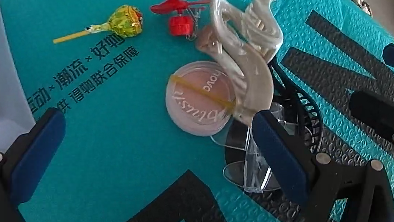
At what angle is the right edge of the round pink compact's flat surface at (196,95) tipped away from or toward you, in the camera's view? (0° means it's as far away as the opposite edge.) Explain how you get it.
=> Normal (right, down, forward): [0.07, -0.31, -0.95]
Result: Away from me by 4°.
